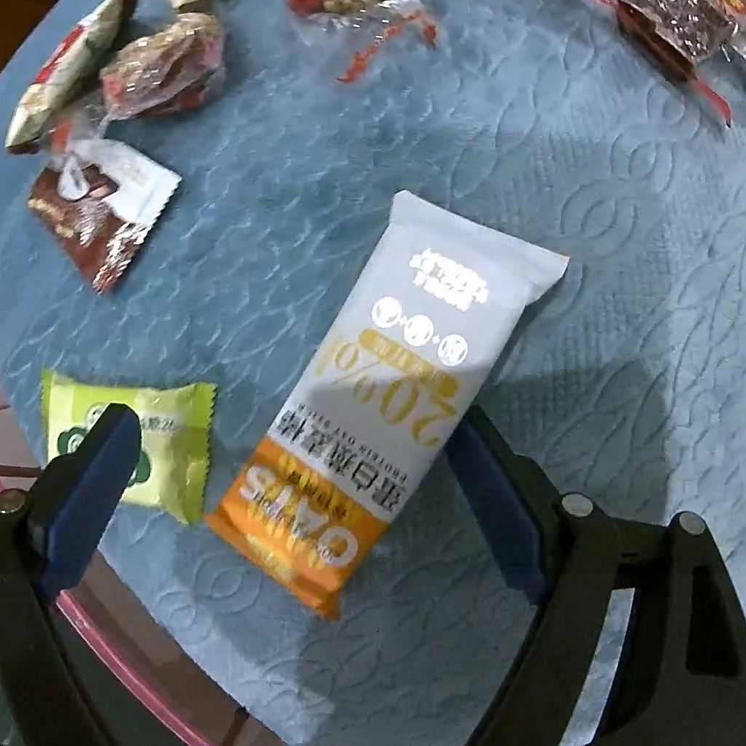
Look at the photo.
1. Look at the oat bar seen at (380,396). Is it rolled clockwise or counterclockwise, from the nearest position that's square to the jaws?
CW.
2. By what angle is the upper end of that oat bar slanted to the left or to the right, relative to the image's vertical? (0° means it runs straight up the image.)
Right by 31 deg.
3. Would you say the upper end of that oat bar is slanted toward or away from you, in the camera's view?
Toward.
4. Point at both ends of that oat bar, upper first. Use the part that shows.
(483,206) and (259,575)
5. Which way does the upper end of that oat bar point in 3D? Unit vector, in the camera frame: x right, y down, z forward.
(0.50, -0.86, -0.10)
